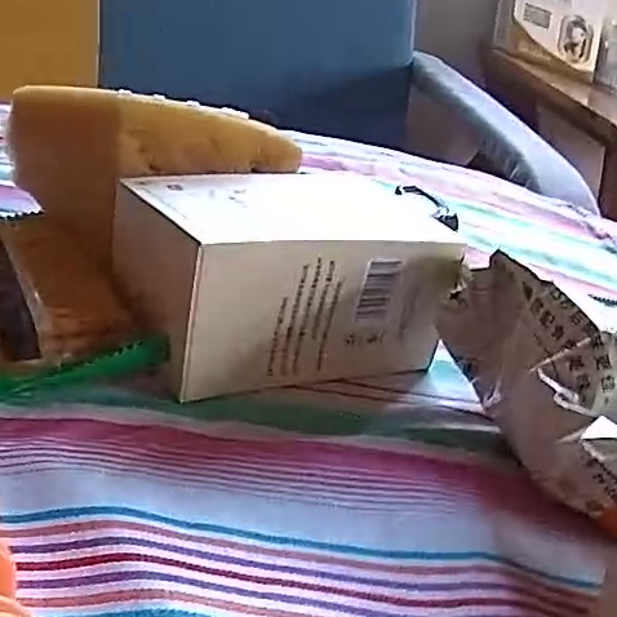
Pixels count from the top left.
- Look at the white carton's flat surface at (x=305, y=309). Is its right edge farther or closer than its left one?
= Farther.
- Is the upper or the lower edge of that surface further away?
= Lower.
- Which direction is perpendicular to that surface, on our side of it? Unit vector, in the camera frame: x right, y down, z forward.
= x=0.54, y=0.46, z=-0.70
